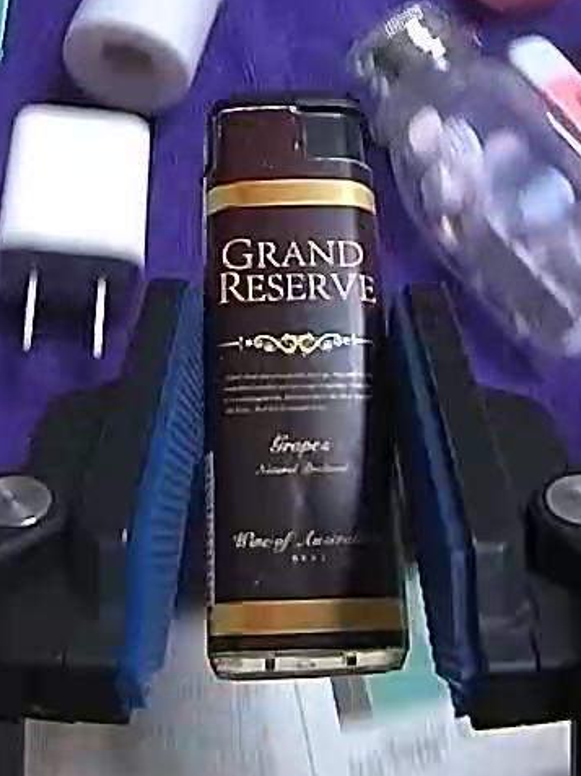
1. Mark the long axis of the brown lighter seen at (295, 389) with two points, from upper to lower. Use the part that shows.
(279, 97) and (311, 678)
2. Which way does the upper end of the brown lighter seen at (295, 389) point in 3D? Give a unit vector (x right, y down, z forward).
(-0.05, -0.97, 0.25)
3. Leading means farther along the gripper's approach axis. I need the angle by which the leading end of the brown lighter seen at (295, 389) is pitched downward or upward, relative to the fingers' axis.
upward by 41°
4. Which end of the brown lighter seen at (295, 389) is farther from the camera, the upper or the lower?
the upper end
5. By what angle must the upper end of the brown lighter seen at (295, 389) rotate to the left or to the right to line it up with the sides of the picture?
turn it to the right by 3°
